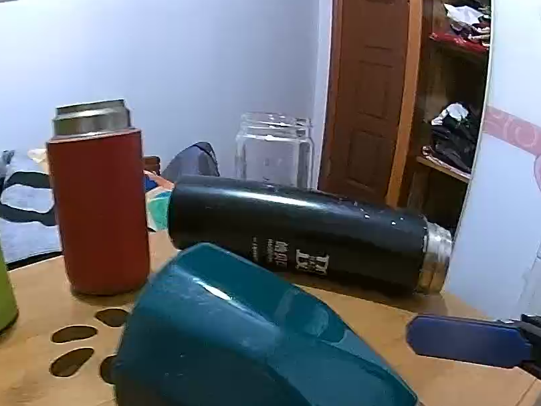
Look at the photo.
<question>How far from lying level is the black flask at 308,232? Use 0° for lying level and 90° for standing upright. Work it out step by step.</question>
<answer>Ends: left 166,203; right 446,276
Axis, right to left (right, down, forward): [-0.97, -0.19, 0.17]
Up: [0.07, -0.97, -0.23]
Result: 5 deg.</answer>
